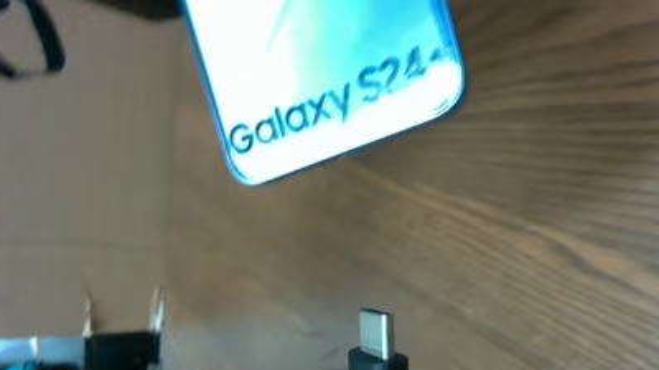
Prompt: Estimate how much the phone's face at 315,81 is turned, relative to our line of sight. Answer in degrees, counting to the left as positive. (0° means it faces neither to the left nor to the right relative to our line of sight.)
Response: 27

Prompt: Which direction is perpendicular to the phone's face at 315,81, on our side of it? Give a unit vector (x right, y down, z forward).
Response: [-0.44, -0.01, -0.90]

